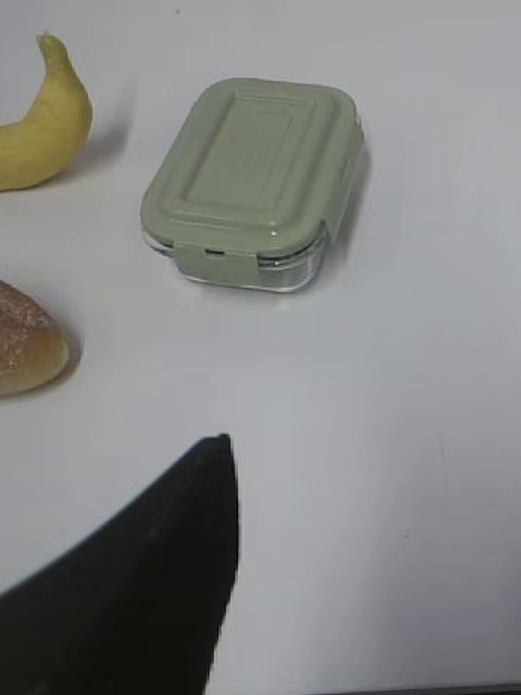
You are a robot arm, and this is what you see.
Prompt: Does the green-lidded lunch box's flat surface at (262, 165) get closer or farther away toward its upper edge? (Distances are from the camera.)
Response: Farther away

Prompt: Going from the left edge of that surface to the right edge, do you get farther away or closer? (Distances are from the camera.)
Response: Closer

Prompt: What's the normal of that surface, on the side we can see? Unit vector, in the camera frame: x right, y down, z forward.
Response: [-0.15, -0.55, -0.82]

